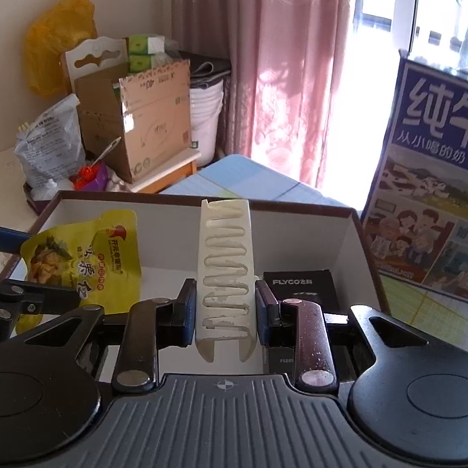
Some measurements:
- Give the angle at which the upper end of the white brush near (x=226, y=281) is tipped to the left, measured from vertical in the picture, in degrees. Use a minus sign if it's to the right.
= 0
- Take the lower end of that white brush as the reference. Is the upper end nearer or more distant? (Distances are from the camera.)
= More distant
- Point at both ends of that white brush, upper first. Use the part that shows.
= (x=226, y=199) and (x=226, y=362)
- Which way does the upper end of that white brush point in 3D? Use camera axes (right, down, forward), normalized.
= (-0.02, -0.81, 0.59)
